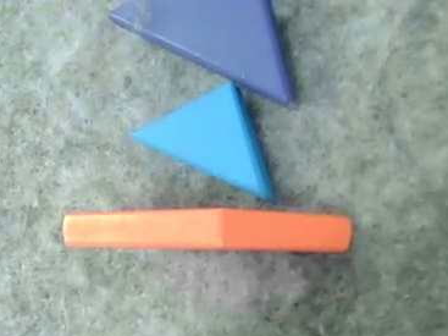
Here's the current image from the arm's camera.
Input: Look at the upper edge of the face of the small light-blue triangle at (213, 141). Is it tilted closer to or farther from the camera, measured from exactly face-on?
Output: farther
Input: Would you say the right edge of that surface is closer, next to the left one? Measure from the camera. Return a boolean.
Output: true
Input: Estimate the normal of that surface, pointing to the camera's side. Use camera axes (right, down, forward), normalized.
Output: x=-0.39, y=-0.23, z=-0.89
